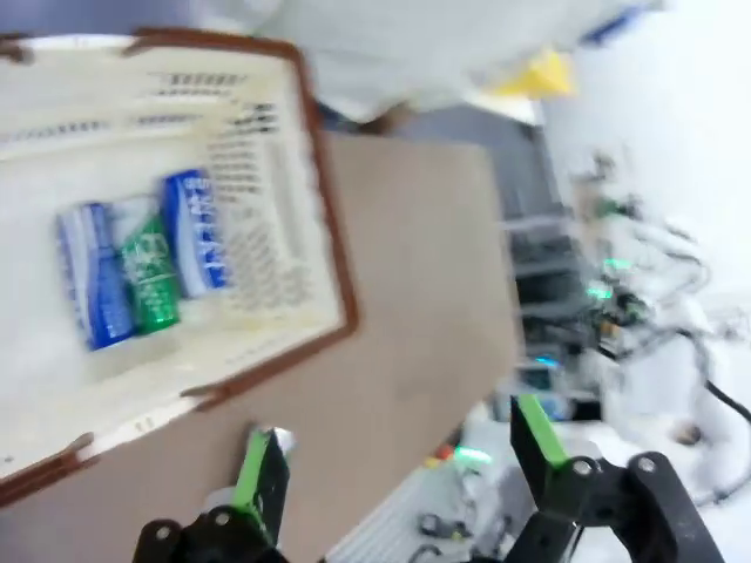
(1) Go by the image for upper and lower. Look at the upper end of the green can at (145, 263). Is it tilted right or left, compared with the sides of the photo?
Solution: left
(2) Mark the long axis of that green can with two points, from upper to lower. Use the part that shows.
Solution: (131, 197) and (163, 328)
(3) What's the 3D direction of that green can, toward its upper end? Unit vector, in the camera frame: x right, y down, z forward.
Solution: x=-0.24, y=-0.96, z=-0.11
